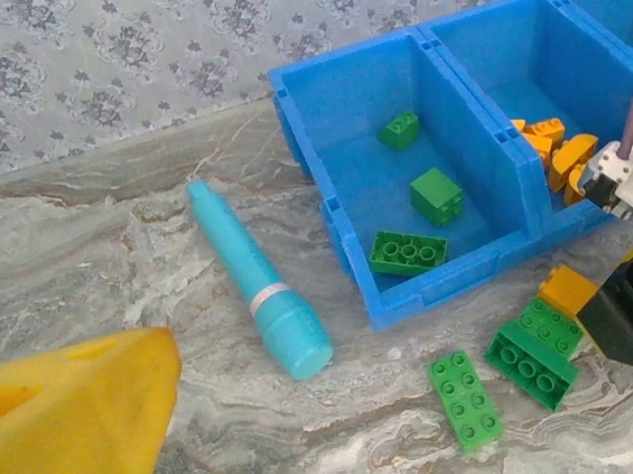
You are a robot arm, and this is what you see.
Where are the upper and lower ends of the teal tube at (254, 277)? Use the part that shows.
(191, 182) and (318, 371)
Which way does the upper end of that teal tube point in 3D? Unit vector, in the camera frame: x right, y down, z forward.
x=-0.51, y=-0.60, z=0.62
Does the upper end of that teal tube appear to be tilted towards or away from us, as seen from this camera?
Away.
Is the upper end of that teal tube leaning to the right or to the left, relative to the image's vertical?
Left.
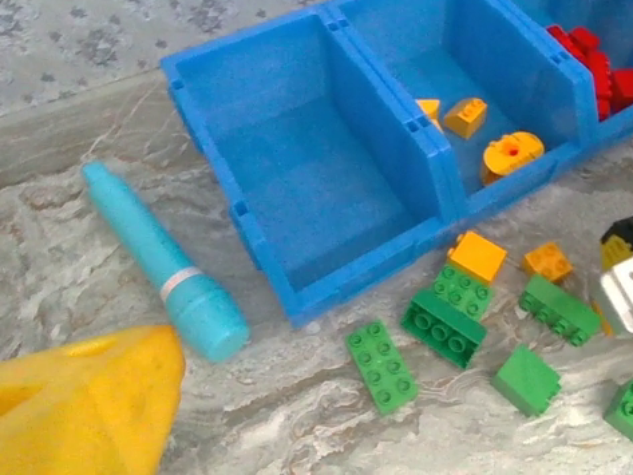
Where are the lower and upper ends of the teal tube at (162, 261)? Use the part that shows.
(234, 353) and (87, 163)
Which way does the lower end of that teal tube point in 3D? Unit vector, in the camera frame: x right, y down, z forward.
x=0.62, y=0.61, z=-0.50
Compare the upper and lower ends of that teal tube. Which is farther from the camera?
Upper.
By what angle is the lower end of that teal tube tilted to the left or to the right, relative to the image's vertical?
Right by 38 degrees.
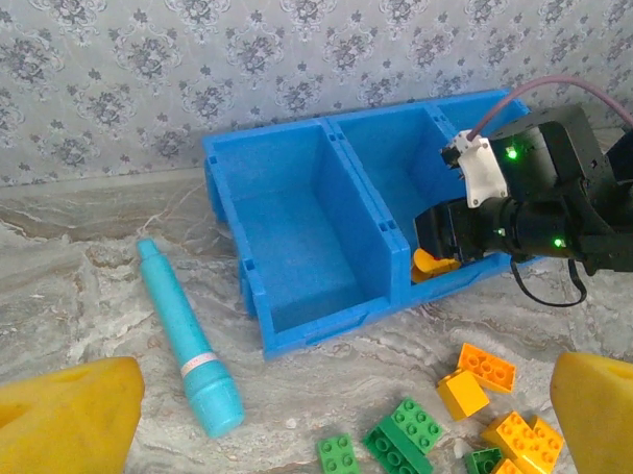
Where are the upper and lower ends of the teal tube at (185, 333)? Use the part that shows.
(142, 239) and (230, 430)
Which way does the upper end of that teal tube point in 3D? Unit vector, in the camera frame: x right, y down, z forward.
x=-0.52, y=-0.70, z=0.49
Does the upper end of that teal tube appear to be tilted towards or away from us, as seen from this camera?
Away.
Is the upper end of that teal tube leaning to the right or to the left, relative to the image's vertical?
Left.
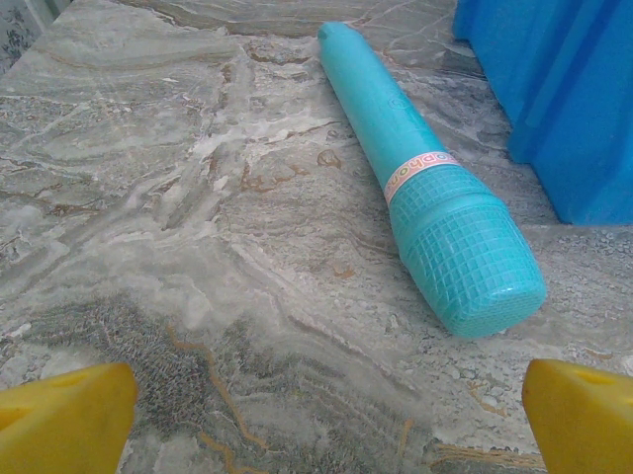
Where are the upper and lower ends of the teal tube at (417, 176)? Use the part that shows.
(324, 24) and (507, 327)
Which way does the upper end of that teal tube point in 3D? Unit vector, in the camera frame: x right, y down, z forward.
x=-0.21, y=-0.73, z=0.65
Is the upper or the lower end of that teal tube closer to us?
Lower.
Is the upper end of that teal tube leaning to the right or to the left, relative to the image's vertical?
Left.
